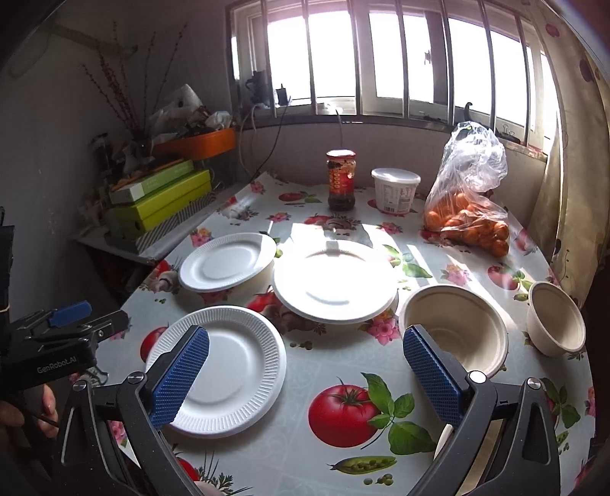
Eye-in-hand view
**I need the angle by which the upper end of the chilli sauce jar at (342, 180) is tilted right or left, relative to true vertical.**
0°

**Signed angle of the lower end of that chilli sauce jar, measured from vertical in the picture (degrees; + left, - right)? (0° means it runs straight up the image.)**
-1

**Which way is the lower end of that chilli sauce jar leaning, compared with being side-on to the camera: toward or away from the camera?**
away

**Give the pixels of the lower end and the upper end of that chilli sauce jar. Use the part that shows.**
(342, 210) and (341, 149)

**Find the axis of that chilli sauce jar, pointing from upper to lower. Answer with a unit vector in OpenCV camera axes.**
(0.08, 0.84, 0.54)

